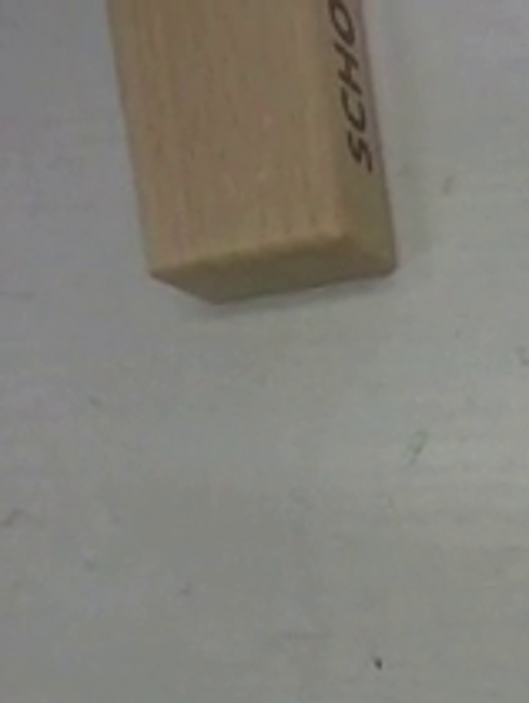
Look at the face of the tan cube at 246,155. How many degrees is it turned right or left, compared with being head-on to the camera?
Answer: 34° left
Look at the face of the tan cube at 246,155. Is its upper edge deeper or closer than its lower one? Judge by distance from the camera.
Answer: Deeper
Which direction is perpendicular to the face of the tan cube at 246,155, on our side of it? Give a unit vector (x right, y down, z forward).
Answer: x=-0.54, y=-0.19, z=-0.82
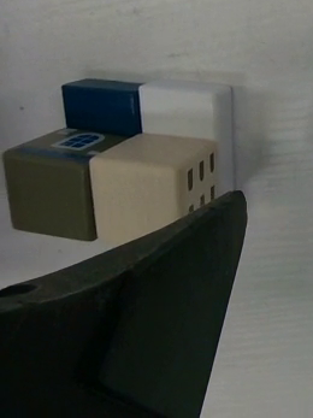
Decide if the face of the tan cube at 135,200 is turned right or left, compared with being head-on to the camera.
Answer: Left
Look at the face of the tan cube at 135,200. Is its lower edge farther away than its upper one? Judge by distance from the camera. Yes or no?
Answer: Yes
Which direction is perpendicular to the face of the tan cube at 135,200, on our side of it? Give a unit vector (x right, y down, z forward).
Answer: x=-0.43, y=0.41, z=-0.81
